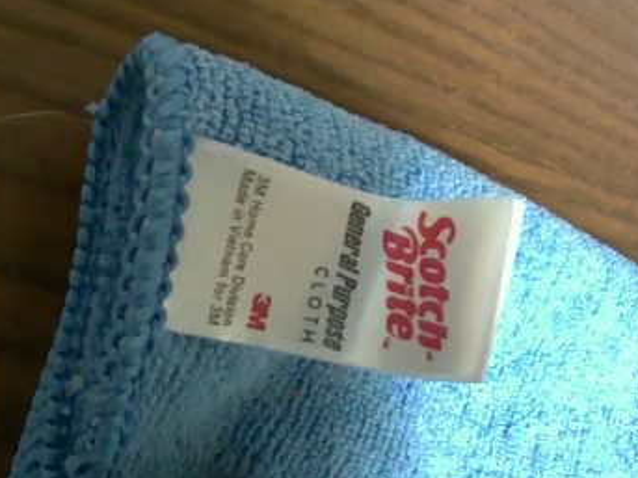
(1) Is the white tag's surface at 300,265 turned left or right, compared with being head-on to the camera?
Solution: right
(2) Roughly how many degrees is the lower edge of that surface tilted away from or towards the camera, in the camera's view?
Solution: 4° away from the camera
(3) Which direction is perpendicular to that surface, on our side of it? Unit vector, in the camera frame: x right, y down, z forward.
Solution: (0.51, 0.03, -0.86)
